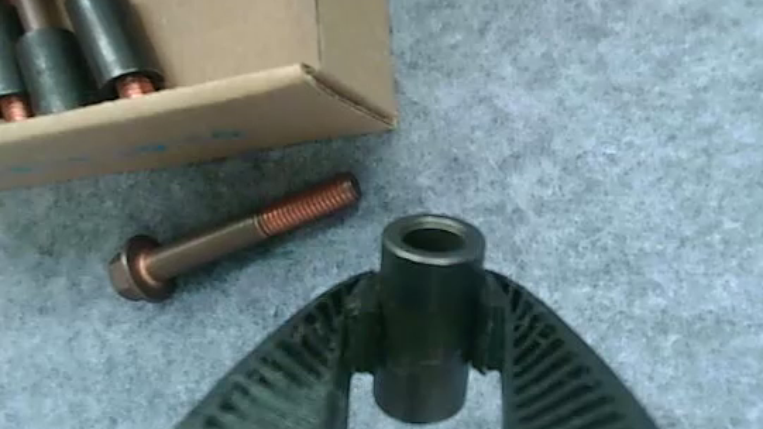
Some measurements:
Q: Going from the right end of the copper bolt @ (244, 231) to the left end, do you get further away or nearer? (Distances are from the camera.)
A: Further away.
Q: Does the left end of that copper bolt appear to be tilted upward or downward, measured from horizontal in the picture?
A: Downward.
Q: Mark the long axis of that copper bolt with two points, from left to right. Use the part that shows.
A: (112, 284) and (360, 186)
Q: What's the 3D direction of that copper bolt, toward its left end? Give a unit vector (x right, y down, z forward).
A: [-0.90, 0.35, 0.28]
